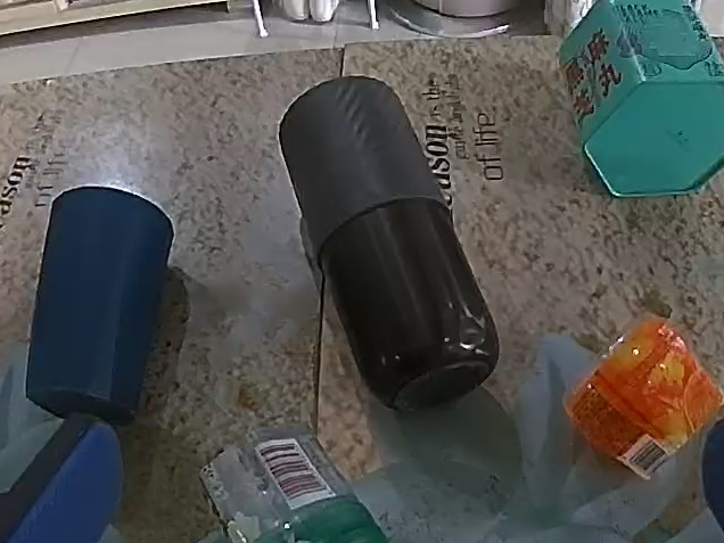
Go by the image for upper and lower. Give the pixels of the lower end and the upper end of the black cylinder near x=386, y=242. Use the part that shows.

x=442, y=403 and x=332, y=80

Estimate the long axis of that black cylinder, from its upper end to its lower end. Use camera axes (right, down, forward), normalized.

x=0.27, y=0.86, z=-0.44

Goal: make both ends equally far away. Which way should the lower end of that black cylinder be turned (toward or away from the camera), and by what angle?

Turn it away from the camera by 30°

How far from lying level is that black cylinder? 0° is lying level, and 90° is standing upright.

8°

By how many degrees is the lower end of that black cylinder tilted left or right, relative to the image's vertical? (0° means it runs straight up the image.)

Right by 19°

